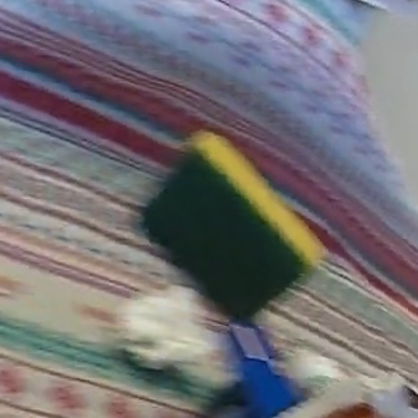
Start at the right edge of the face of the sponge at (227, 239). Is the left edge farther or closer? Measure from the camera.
farther
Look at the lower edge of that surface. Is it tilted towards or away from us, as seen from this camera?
away from us
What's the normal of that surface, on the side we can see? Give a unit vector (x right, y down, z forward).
[-0.27, 0.37, -0.89]
